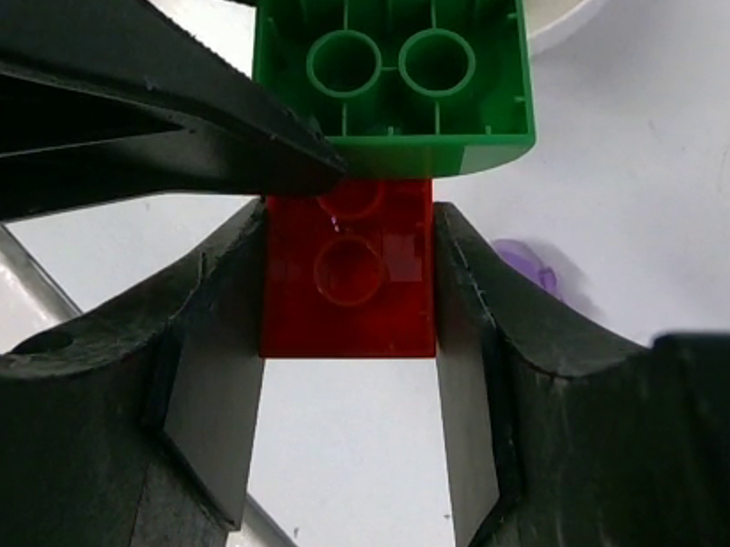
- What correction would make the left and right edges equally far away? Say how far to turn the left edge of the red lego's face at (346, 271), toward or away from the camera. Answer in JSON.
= {"turn": "toward", "degrees": 3}
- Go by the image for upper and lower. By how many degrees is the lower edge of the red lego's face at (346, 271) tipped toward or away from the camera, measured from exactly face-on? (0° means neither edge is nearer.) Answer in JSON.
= {"direction": "toward", "degrees": 5}
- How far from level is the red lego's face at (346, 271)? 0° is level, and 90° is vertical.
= 22°
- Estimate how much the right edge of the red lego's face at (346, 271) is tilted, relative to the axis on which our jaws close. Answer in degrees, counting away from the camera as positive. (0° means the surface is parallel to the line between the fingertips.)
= 0
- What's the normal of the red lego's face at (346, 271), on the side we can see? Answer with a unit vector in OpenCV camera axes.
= [-0.03, -0.09, -1.00]
